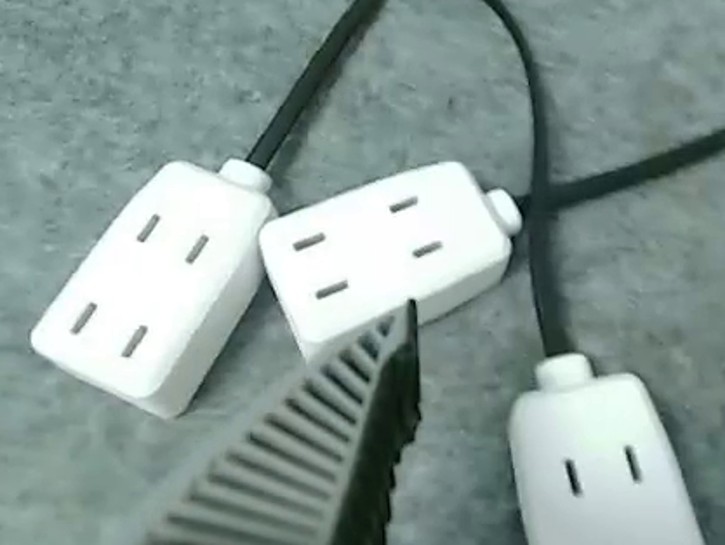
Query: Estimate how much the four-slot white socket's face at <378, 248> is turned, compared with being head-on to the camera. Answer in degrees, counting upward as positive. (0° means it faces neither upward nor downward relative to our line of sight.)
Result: 24
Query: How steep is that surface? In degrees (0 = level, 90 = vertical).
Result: 6°
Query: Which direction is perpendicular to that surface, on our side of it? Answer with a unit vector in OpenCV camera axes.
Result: [-0.01, -0.39, -0.92]
